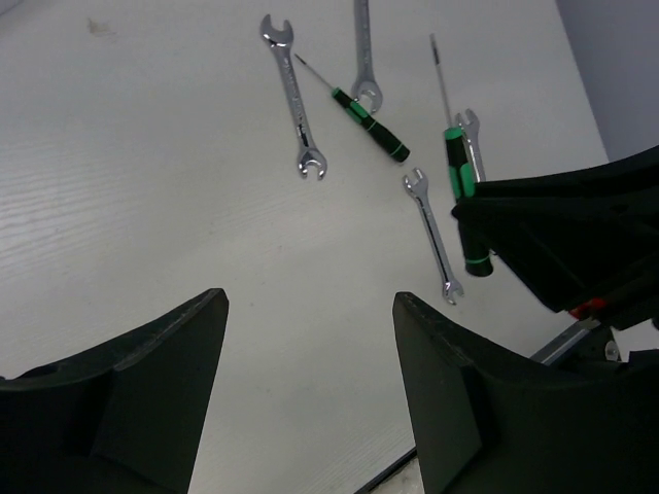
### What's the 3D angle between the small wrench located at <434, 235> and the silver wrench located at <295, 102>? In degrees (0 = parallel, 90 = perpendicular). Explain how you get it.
Ends: upper <411, 169>; lower <457, 303>
Axis, lower to upper (right, down, forward): [-0.34, -0.94, -0.04]
Other ends: upper <272, 13>; lower <316, 180>
Other axis, lower to upper: [-0.26, -0.97, 0.00]
Result: 6 degrees

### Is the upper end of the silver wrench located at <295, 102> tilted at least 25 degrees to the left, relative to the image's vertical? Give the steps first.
Ends: upper <272, 13>; lower <316, 180>
Result: No

